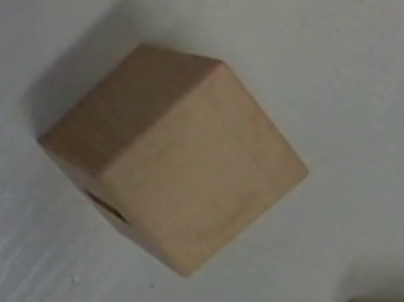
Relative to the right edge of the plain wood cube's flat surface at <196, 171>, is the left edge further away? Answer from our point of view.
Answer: No
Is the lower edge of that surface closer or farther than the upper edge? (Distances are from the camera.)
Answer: Farther
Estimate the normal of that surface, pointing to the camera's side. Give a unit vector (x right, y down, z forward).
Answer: x=0.49, y=0.24, z=-0.83
